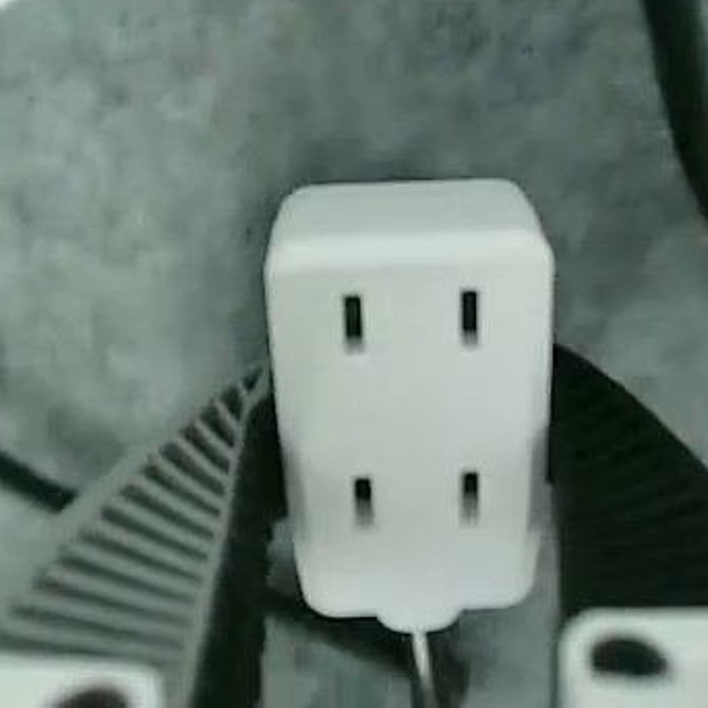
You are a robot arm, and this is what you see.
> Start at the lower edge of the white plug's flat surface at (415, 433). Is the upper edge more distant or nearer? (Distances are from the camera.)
Nearer.
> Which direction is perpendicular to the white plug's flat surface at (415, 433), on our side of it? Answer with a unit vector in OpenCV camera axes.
x=-0.03, y=0.50, z=-0.87
